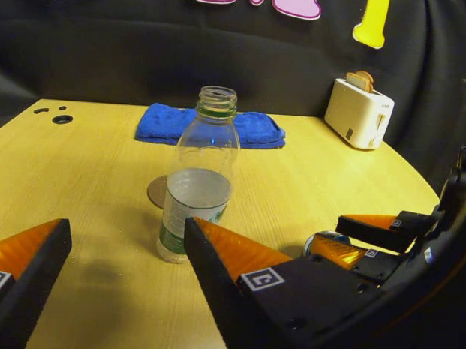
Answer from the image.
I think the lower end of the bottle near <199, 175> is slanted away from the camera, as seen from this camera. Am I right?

Yes.

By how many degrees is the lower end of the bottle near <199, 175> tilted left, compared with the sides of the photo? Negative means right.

21

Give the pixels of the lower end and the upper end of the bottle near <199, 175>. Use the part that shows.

<160, 259> and <227, 88>

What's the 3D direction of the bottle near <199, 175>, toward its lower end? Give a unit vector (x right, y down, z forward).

(-0.32, 0.82, 0.47)

